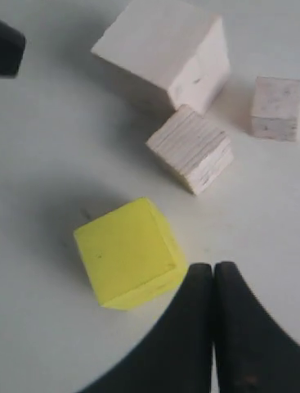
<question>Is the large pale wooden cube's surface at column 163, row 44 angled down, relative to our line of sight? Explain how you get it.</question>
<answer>Normal (right, down, forward): [-0.27, -0.33, -0.90]
Result: no</answer>
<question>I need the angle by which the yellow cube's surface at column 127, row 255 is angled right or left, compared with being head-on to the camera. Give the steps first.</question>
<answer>Normal (right, down, forward): [-0.28, -0.34, -0.90]
Result: 20 deg left</answer>
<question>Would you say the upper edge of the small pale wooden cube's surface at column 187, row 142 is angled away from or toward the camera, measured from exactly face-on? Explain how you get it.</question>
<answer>Normal (right, down, forward): [-0.31, -0.30, -0.90]
Result: away</answer>
